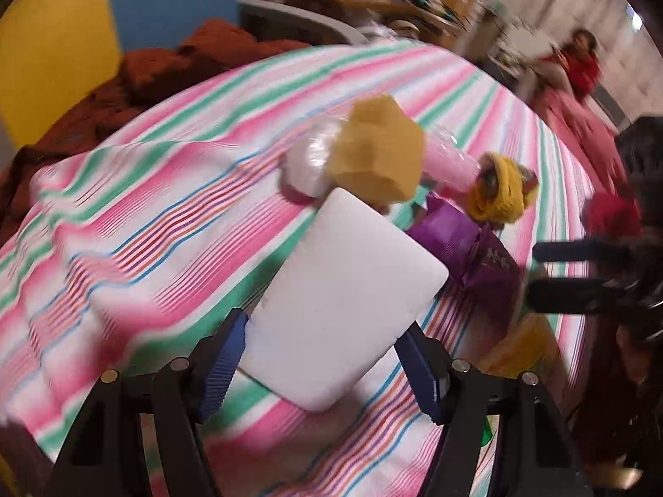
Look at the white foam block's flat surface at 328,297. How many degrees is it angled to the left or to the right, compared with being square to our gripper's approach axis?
to the left by 18°
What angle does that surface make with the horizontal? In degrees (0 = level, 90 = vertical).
34°
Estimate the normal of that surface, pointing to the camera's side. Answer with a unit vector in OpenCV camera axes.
(-0.24, -0.03, -0.97)
